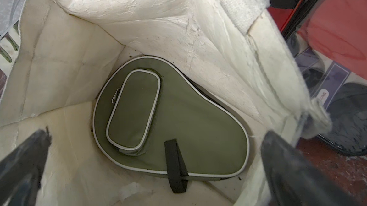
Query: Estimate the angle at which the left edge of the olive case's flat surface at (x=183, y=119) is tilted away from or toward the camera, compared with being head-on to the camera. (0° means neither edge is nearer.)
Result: away by 6°
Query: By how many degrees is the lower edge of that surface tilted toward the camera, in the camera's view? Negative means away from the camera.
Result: 9
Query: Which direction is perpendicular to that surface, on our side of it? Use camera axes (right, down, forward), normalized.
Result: x=-0.10, y=-0.22, z=-0.97
